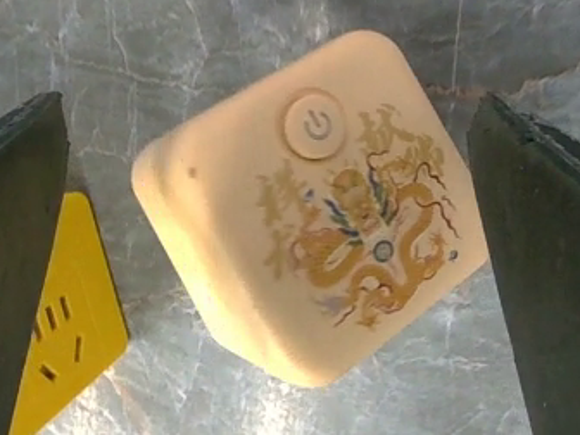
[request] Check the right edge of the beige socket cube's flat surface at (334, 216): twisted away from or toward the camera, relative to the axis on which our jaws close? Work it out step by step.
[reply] Normal (right, down, forward): x=0.35, y=0.05, z=-0.94
Line between the fingertips: x=1.00, y=0.00, z=0.02
Result: away
